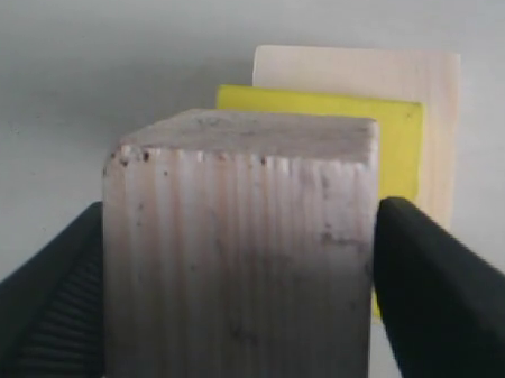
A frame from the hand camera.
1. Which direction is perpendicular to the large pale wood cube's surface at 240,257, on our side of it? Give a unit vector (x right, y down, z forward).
(-0.19, 0.32, -0.93)
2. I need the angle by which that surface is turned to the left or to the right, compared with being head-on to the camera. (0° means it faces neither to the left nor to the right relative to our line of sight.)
left by 13 degrees
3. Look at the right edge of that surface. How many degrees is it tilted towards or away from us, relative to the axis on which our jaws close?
towards by 13 degrees
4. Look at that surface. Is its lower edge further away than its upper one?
yes
